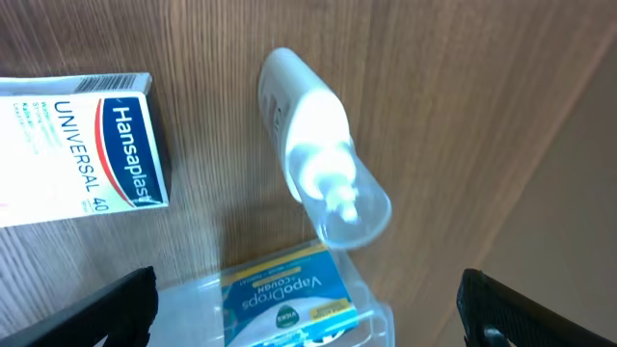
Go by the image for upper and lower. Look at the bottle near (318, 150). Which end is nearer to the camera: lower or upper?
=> The lower end
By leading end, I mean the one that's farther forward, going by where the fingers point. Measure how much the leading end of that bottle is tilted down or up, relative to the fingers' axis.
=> Up by 33 deg
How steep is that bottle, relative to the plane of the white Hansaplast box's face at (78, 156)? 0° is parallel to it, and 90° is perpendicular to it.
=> 66 deg
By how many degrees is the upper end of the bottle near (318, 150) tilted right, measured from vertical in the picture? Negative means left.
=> -24
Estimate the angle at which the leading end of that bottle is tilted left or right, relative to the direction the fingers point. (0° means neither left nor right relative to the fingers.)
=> Left by 22 deg
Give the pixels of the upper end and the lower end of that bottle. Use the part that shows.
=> (274, 49) and (360, 246)
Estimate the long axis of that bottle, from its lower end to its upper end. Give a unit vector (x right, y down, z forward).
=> x=-0.32, y=-0.81, z=0.49
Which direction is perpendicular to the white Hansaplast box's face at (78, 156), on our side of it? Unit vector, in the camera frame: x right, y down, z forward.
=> x=0.26, y=0.53, z=-0.80
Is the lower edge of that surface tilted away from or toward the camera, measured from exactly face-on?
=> Away from the camera
